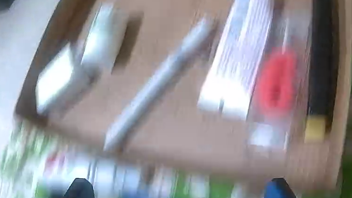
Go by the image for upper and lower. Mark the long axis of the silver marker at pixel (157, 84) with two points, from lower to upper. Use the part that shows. (104, 149) and (211, 20)
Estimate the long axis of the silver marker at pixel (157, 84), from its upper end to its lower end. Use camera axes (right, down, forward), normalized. (-0.64, 0.77, 0.02)
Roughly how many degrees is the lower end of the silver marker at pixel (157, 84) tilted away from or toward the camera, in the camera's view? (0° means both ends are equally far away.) Away by 1°
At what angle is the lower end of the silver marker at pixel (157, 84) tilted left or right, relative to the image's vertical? Left by 40°
